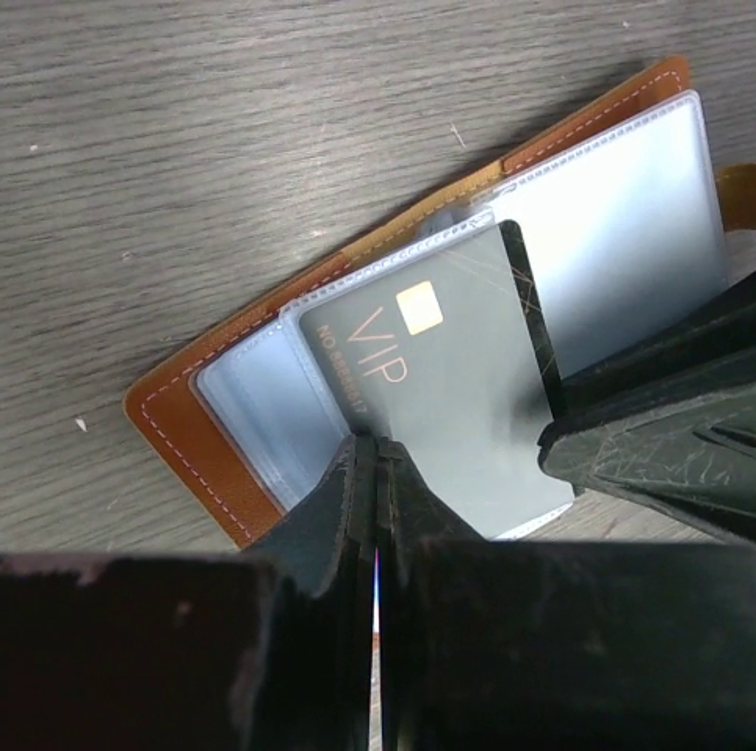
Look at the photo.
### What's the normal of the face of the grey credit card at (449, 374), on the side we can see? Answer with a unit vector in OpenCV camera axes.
x=0.25, y=0.39, z=-0.89

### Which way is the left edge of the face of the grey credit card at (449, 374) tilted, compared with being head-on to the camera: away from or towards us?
Towards

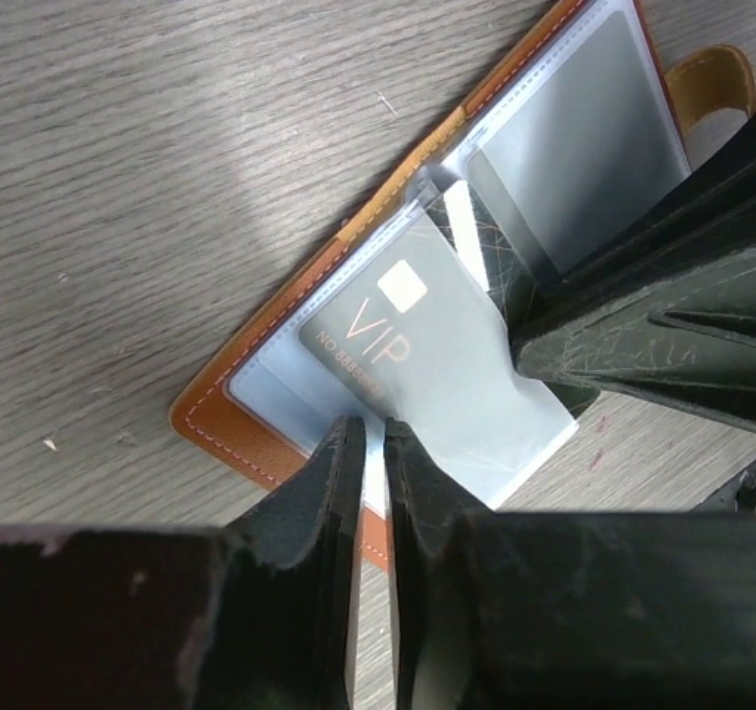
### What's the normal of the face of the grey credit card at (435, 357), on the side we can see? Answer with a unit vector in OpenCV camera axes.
x=0.37, y=0.30, z=-0.88

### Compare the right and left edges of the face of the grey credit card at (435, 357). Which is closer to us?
Left

